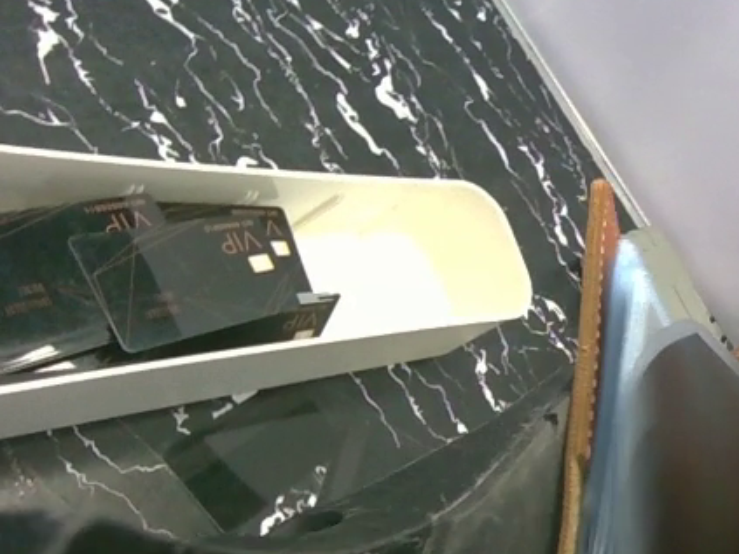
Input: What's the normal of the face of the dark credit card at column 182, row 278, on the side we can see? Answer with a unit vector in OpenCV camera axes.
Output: [0.58, -0.40, -0.71]
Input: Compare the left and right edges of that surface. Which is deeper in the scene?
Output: Right
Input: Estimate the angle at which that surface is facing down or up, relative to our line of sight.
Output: 26° up
